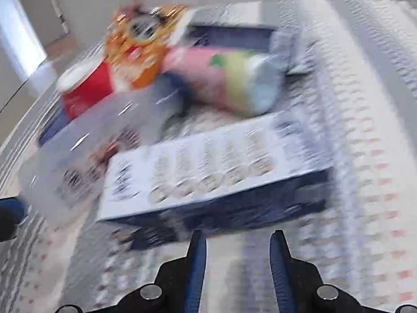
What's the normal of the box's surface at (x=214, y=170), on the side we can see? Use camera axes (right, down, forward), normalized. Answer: (-0.25, -0.68, -0.69)
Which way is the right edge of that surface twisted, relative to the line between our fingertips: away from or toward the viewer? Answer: toward the viewer
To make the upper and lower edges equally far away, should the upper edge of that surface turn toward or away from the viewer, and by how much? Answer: turn it toward the viewer by 42°
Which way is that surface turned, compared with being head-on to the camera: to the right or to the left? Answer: to the left
